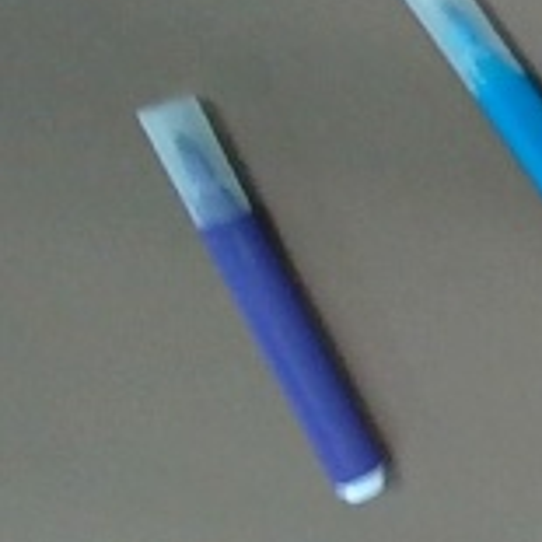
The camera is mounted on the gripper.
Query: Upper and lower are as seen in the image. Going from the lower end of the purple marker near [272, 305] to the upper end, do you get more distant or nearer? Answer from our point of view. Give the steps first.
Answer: Ends: upper [164, 102]; lower [374, 495]
Axis, lower to upper (right, down, forward): x=-0.40, y=-0.90, z=-0.18
Result: nearer
